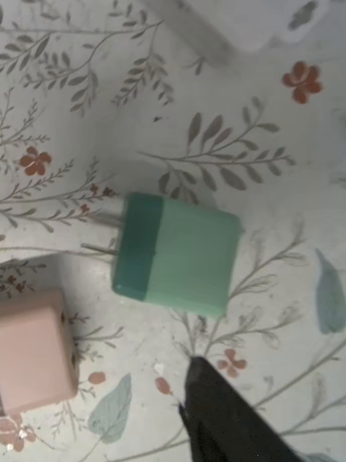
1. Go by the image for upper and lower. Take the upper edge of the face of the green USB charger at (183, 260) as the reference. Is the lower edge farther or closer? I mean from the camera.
farther
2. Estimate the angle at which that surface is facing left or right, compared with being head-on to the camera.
15° right
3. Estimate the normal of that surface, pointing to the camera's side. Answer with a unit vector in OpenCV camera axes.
(0.23, 0.14, -0.96)
